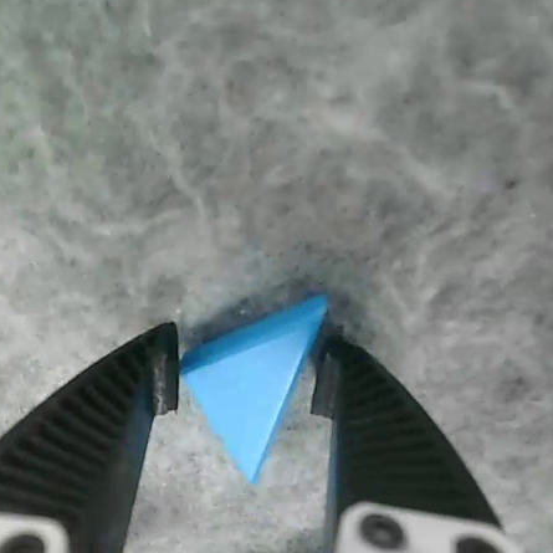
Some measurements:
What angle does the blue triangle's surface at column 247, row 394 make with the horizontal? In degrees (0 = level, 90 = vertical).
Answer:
1 deg
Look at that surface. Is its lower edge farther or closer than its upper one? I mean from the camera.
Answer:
farther
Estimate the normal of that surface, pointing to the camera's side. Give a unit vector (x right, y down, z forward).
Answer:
x=-0.02, y=0.44, z=-0.90
